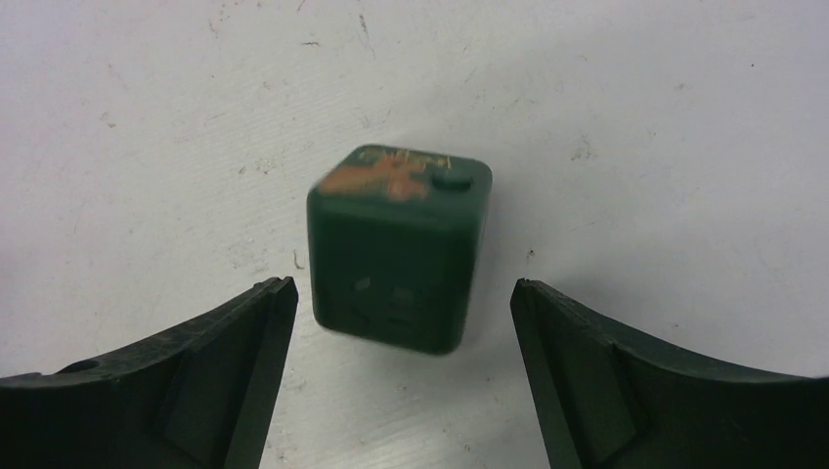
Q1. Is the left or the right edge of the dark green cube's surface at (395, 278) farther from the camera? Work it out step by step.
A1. Normal (right, down, forward): x=-0.17, y=0.41, z=-0.90
Result: The left edge

